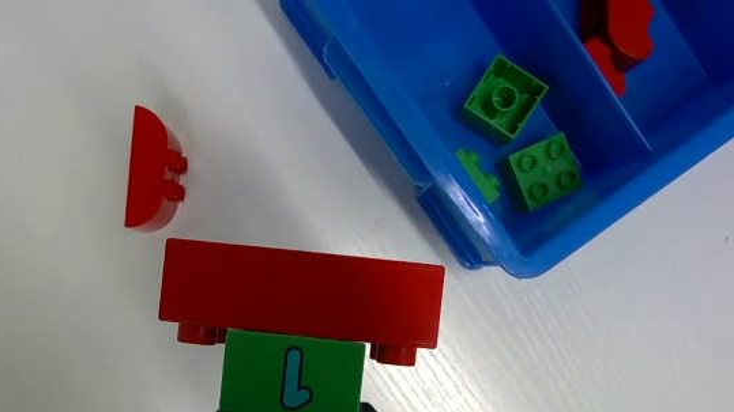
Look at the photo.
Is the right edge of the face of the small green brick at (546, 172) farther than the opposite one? yes
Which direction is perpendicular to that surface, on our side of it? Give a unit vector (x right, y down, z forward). (0.08, -0.09, -0.99)
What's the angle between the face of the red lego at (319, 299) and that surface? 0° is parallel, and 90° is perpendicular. 9 deg
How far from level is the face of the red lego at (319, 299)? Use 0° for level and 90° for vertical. 6 deg
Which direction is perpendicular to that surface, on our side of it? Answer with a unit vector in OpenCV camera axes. (0.11, -0.24, -0.96)
